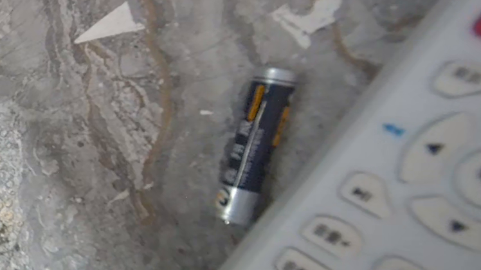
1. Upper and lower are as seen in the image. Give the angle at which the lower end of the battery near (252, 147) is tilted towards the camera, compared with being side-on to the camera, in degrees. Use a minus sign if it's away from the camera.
-1
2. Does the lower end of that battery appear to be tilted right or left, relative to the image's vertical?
left
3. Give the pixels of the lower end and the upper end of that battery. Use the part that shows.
(229, 224) and (277, 67)
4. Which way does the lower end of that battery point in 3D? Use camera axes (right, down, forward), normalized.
[-0.24, 0.97, 0.01]
